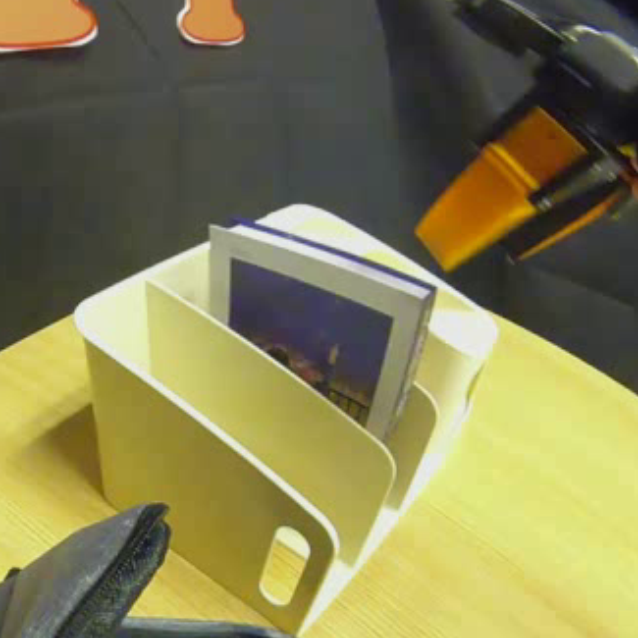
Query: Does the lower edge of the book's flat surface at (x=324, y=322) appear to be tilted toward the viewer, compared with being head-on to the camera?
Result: no
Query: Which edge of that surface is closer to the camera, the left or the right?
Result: the right edge
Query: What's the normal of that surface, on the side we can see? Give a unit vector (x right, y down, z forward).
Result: x=-0.51, y=0.35, z=-0.79
